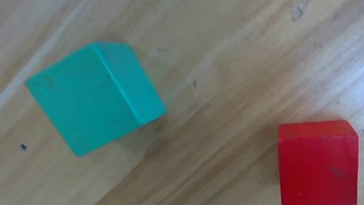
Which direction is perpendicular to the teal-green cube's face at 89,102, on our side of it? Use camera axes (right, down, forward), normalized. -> x=-0.26, y=0.12, z=-0.96
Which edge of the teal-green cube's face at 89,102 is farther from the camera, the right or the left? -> the left edge
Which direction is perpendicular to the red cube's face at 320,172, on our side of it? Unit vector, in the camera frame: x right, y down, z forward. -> x=-0.26, y=0.13, z=-0.96
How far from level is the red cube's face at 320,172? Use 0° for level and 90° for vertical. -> 0°
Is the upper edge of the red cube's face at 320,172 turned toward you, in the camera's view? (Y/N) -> Y
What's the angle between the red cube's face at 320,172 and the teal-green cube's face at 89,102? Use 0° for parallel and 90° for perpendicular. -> 1°
